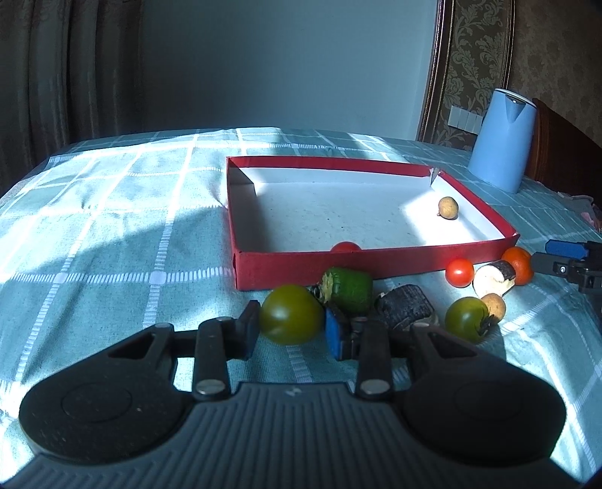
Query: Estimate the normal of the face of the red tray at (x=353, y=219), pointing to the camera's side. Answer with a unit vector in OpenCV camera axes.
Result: (0.13, -0.79, -0.60)
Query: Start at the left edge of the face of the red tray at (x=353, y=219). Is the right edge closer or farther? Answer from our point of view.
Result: Farther
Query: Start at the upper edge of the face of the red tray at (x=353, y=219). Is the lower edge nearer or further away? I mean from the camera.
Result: Nearer
